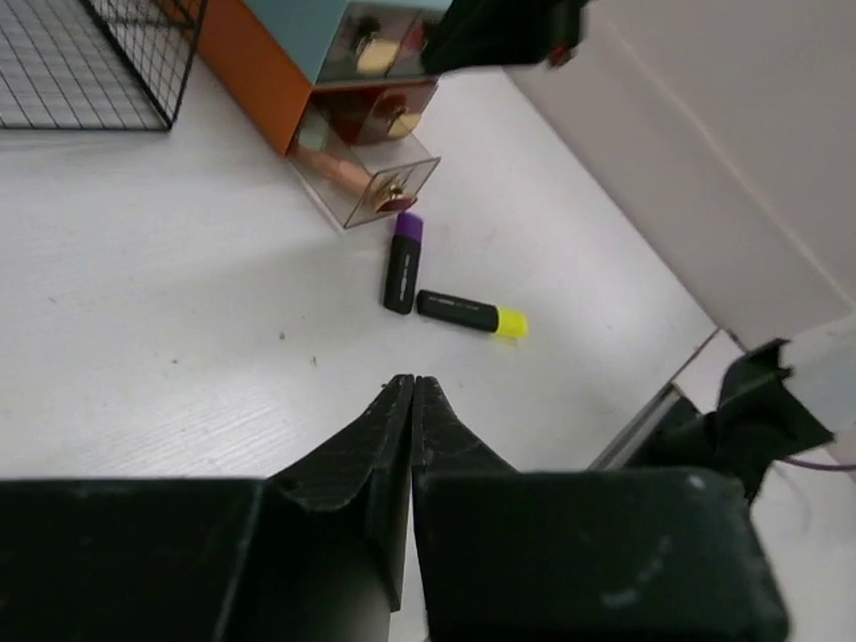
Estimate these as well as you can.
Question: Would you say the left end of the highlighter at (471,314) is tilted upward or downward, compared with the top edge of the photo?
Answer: Up.

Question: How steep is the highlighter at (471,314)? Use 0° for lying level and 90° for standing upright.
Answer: 5°.

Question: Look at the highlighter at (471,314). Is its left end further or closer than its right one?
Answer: Closer.

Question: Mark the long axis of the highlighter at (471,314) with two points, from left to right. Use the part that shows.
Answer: (416,300) and (528,328)

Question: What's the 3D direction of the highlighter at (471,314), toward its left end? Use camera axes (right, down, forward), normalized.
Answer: [-0.91, -0.21, -0.36]

